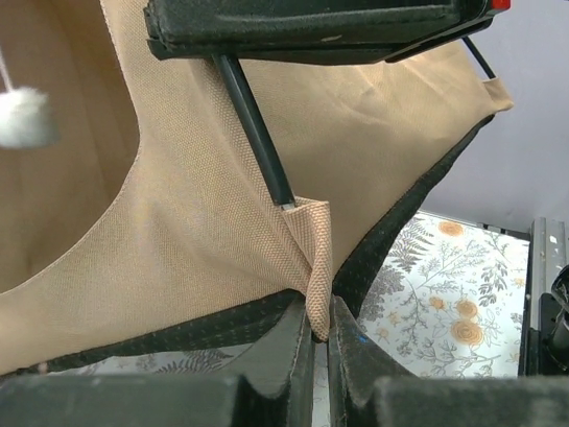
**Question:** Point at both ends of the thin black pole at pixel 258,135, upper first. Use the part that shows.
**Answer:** 223,53 and 289,208

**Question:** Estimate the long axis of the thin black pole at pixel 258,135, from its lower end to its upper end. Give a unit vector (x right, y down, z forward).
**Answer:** (-0.39, -0.92, -0.09)

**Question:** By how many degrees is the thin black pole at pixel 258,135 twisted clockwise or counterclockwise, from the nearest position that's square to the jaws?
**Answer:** 27 degrees counterclockwise

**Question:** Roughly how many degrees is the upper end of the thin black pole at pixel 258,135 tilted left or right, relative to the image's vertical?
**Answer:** 23 degrees left

